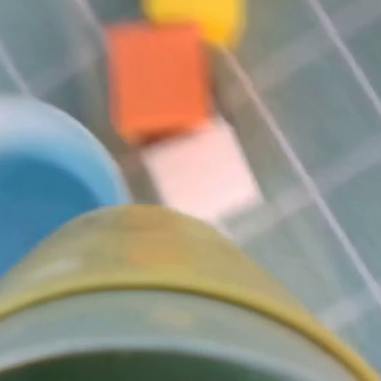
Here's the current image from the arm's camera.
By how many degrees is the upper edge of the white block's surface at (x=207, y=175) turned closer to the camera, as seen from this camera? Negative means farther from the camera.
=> -4
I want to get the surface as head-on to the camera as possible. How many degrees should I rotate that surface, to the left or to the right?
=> turn it to the left by 7°
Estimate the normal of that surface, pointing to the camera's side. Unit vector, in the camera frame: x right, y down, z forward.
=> [0.10, -0.05, -0.99]
